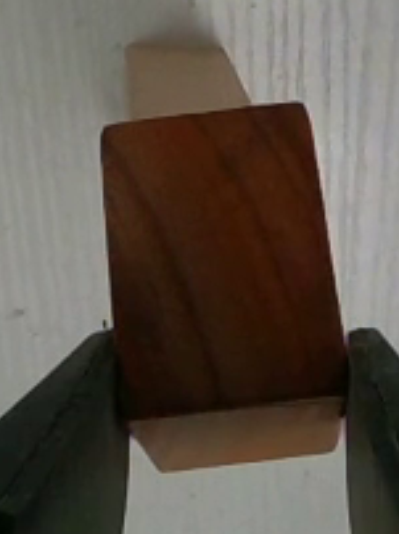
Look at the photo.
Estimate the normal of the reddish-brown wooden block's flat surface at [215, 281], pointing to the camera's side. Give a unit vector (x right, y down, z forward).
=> (-0.02, -0.26, -0.97)
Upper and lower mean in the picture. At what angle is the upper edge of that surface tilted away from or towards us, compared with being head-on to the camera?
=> 14 deg away
